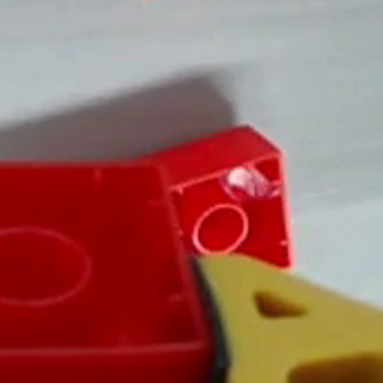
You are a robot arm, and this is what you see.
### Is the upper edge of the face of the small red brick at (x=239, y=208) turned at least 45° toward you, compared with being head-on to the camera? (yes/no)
no

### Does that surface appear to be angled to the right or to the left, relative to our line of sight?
right

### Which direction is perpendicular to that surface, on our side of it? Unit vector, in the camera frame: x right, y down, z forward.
[0.37, 0.40, -0.84]

